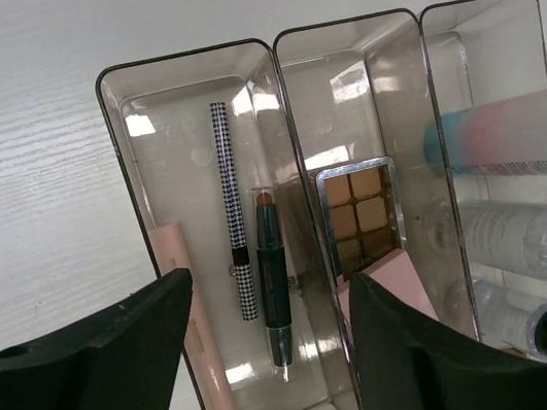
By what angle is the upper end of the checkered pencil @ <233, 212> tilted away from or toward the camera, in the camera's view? 1 degree toward the camera
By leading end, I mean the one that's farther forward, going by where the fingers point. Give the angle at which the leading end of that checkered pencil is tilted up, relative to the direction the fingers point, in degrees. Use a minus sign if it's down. 44
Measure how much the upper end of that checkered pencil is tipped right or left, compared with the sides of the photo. 9 degrees left
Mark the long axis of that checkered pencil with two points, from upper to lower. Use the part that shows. <216, 102> and <251, 320>
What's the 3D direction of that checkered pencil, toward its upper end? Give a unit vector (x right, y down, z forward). x=-0.15, y=-0.99, z=-0.01
